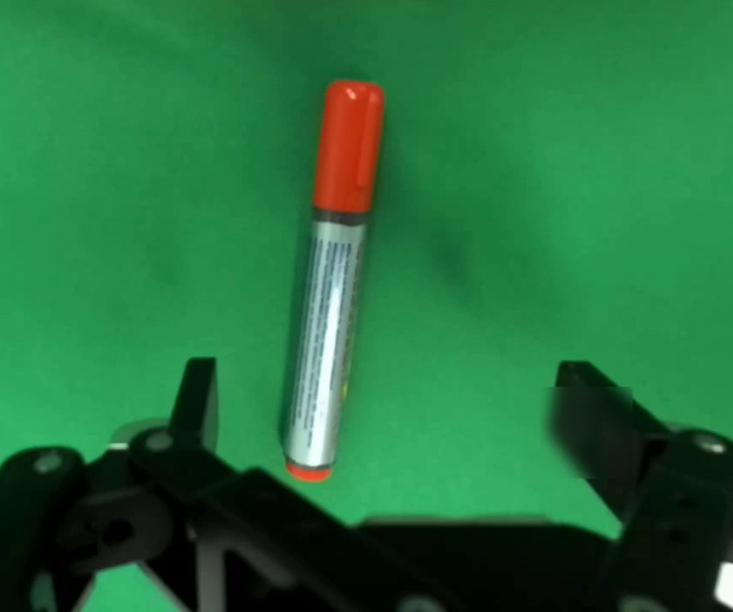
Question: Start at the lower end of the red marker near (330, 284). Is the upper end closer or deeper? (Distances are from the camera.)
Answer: closer

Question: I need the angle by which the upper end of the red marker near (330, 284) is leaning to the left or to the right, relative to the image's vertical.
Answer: right by 9°

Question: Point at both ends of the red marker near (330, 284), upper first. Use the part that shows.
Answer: (361, 82) and (300, 480)

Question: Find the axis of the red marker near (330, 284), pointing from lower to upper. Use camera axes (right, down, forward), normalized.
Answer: x=0.16, y=-0.93, z=-0.34

